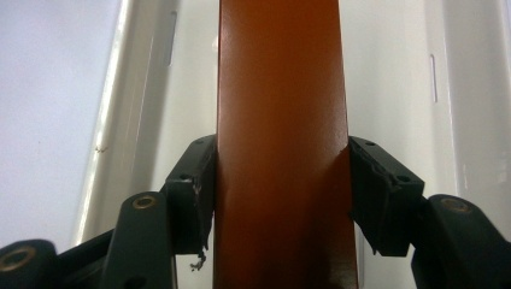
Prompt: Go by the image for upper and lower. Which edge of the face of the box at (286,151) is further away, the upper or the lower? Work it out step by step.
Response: Normal (right, down, forward): x=0.03, y=-0.17, z=-0.98
Result: the upper edge

